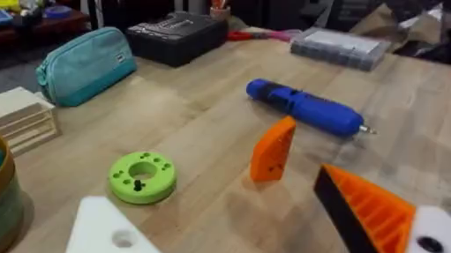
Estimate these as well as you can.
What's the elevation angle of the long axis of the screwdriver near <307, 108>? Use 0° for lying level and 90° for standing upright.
0 degrees
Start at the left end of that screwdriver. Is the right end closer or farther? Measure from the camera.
Closer
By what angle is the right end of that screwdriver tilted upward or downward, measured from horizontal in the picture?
Downward by 22 degrees
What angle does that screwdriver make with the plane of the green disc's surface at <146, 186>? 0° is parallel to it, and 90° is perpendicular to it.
0 degrees
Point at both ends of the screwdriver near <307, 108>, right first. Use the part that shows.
<374, 135> and <247, 84>
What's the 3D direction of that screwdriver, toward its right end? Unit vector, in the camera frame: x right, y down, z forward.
[0.74, 0.41, -0.53]
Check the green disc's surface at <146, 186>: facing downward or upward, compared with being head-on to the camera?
Upward
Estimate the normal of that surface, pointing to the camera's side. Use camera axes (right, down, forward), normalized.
[0.08, -0.84, -0.54]
